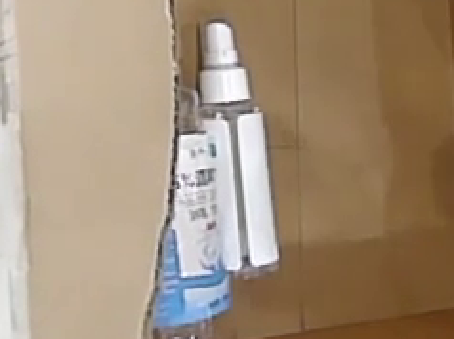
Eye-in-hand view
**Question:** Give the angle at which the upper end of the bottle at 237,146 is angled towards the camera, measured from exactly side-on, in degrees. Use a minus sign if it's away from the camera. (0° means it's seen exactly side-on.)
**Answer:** 1

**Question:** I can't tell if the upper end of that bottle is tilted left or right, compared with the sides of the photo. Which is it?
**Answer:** Left

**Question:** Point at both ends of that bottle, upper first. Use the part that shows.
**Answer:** 216,20 and 259,274

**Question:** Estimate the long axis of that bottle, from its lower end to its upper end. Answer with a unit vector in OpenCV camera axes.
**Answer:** (-0.17, -0.99, -0.04)

